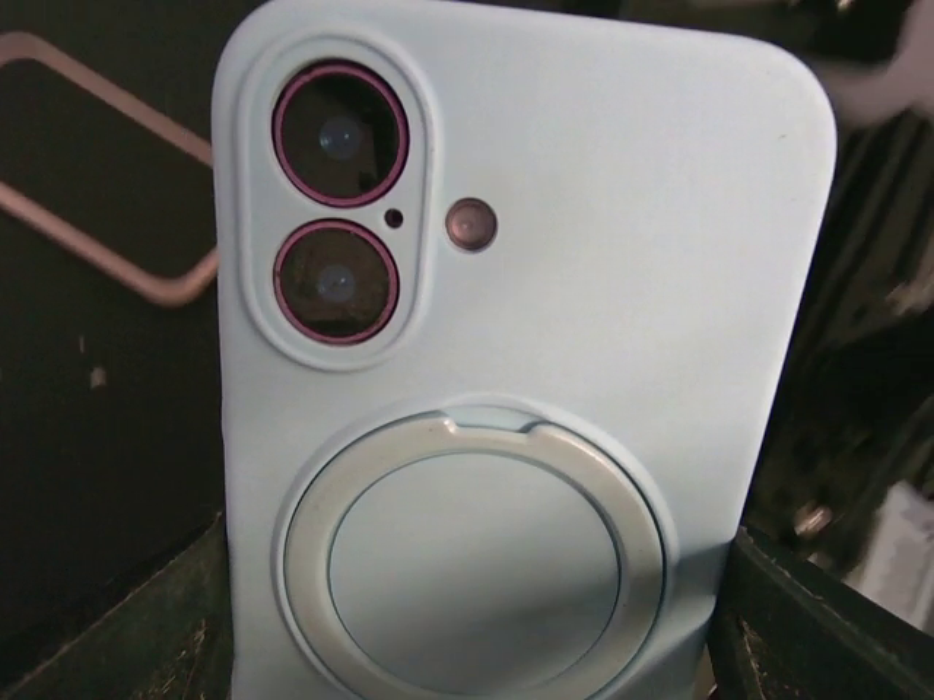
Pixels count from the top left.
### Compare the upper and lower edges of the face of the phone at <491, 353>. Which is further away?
The lower edge.

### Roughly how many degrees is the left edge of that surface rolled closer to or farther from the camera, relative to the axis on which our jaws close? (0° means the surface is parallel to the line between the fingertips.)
2° closer to the camera.

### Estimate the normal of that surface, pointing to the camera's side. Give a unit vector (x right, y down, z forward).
[0.02, 0.23, -0.97]

